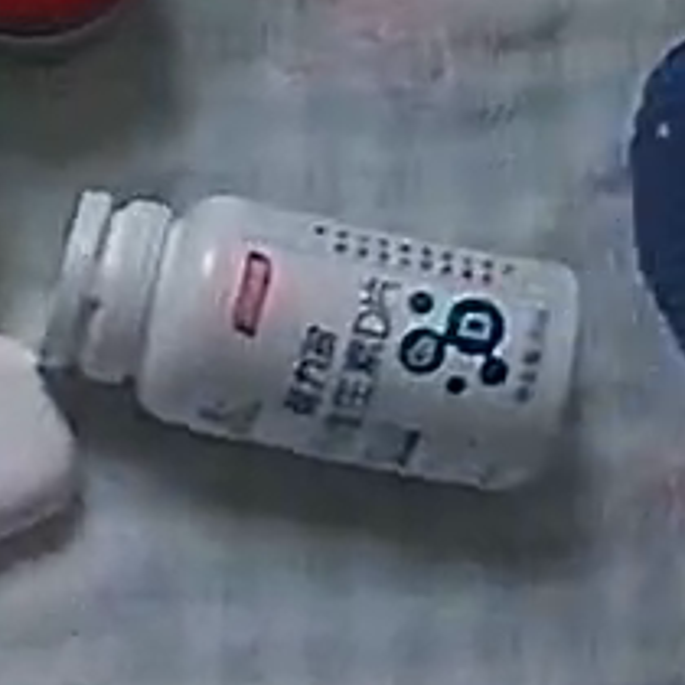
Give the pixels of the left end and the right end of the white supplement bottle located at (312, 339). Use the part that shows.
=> (56, 271) and (569, 399)
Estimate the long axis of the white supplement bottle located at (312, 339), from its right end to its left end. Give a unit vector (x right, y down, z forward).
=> (-0.96, -0.26, -0.06)
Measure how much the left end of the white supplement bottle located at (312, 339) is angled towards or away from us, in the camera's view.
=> towards by 3 degrees
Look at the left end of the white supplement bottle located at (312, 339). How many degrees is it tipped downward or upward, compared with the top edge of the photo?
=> up by 14 degrees
